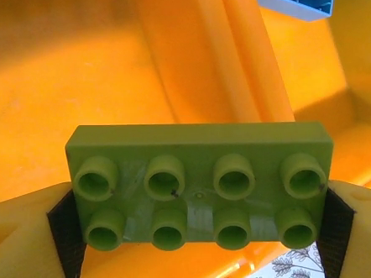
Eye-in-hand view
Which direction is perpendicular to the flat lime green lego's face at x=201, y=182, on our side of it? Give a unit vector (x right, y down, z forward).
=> [-0.03, 0.48, -0.87]
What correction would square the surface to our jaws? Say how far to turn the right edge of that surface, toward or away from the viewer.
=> 0°
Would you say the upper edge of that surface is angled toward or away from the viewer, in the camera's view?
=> Toward the viewer
